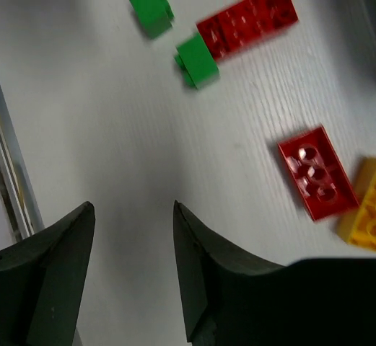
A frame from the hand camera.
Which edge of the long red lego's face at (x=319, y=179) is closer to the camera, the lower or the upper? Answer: the upper edge
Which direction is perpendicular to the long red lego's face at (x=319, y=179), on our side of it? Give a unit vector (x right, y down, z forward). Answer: [-0.20, 0.13, -0.97]
